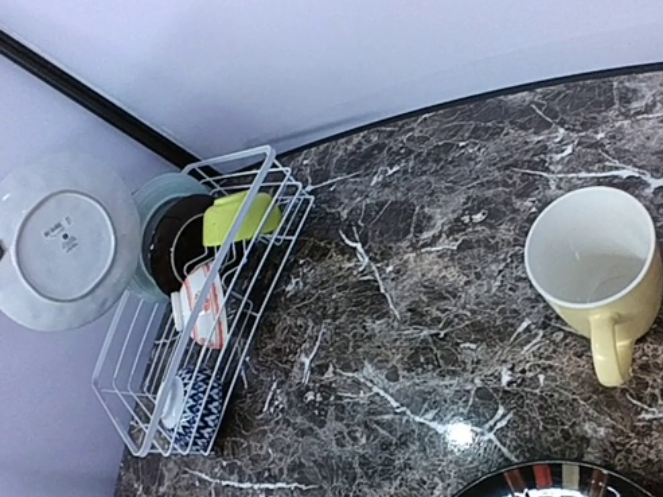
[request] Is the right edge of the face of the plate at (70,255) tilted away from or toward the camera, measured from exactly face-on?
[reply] Away.
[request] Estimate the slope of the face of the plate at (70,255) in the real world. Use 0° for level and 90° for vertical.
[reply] 86°.
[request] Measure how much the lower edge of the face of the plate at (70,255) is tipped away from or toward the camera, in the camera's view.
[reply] Away by 4°.
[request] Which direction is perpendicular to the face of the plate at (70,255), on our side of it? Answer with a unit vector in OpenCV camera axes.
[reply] [0.68, 0.08, -0.72]
